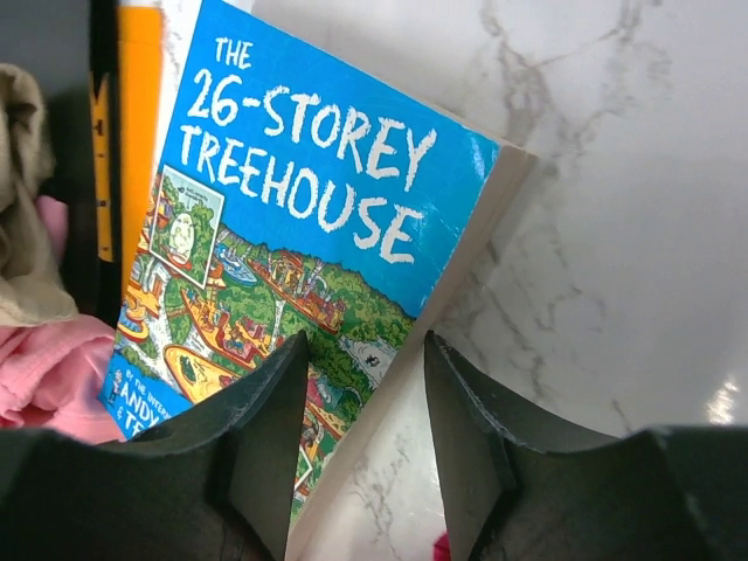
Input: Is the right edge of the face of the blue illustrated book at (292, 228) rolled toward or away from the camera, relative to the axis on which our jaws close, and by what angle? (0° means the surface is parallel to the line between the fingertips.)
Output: toward by 32 degrees
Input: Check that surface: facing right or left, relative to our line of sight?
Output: left
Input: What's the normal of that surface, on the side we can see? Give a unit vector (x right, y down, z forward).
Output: [-0.52, 0.09, -0.85]
